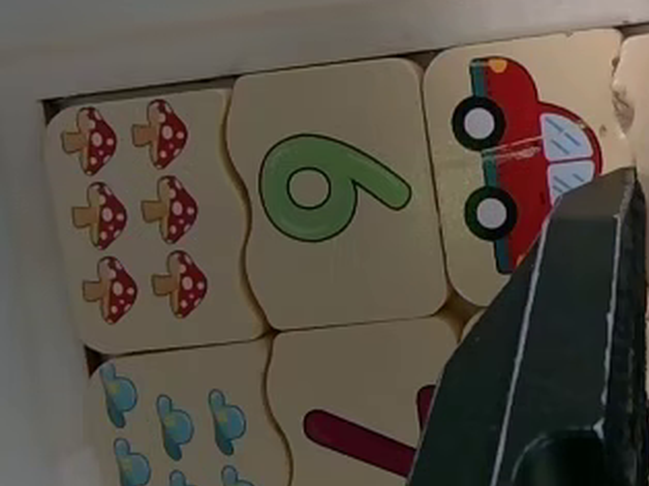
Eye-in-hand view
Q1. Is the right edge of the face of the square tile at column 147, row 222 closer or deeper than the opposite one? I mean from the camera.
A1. closer

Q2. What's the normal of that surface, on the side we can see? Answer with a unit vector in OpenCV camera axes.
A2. [-0.47, 0.17, -0.87]

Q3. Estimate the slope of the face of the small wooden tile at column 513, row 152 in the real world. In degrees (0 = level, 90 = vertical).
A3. 1°

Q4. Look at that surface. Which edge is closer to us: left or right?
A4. right

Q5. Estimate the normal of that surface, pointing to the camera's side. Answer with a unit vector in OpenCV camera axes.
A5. [-0.44, 0.18, -0.88]

